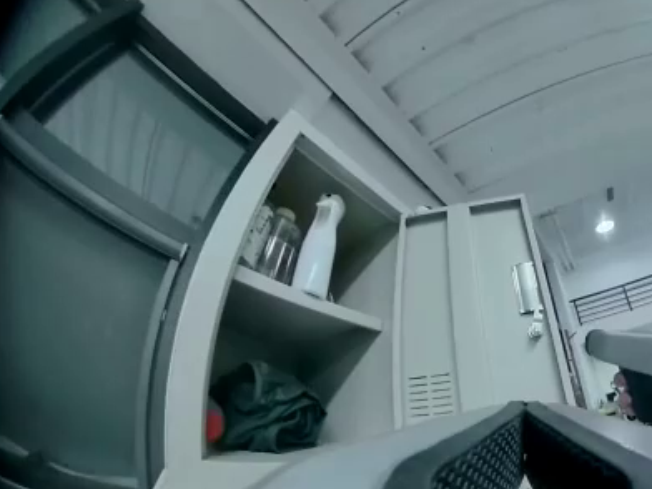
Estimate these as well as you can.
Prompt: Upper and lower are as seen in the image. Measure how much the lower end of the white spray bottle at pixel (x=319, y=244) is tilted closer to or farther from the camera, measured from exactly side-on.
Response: 35° closer to the camera

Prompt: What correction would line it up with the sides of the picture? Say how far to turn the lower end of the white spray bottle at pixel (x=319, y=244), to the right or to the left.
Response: turn it 16° to the right

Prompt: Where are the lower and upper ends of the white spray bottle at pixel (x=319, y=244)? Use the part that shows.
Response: (x=307, y=296) and (x=335, y=195)

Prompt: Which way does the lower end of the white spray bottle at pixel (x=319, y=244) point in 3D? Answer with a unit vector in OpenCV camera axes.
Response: x=-0.22, y=0.80, z=-0.56

